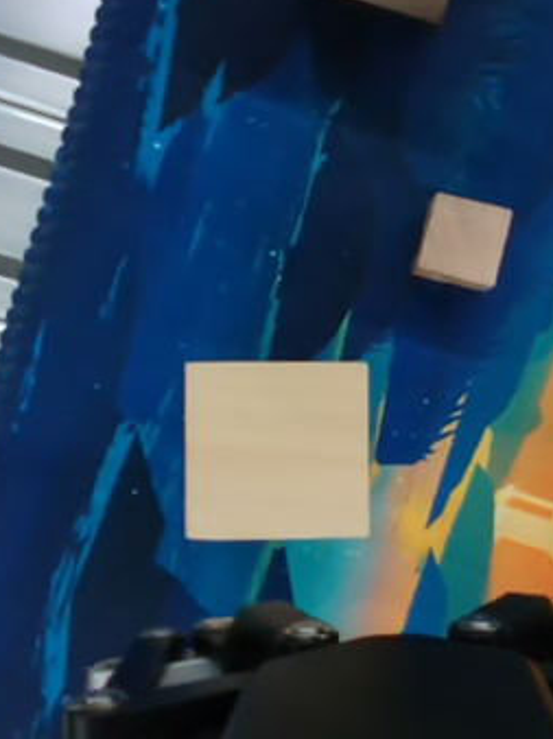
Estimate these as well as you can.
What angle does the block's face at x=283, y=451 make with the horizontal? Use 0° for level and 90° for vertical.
0 degrees
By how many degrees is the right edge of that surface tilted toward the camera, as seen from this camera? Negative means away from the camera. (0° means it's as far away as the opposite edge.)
3
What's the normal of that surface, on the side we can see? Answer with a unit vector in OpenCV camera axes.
[-0.05, 0.03, -1.00]
